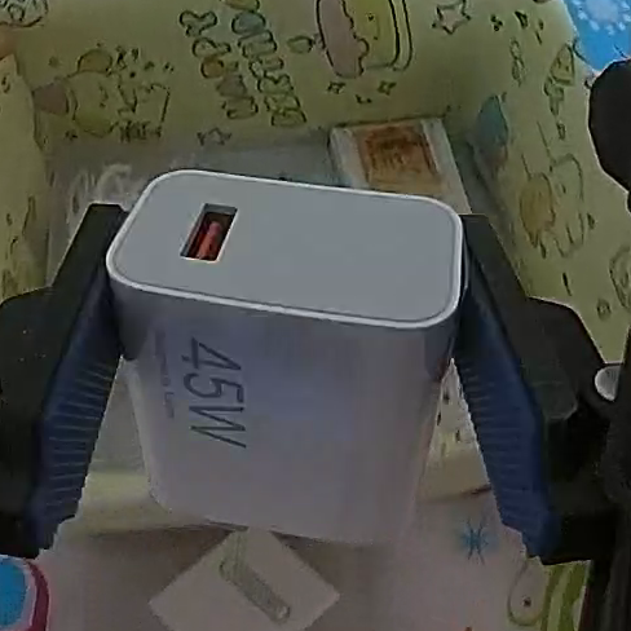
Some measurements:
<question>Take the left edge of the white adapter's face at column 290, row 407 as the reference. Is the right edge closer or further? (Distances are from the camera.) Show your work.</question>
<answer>Normal (right, down, forward): x=-0.16, y=0.62, z=-0.77
Result: closer</answer>
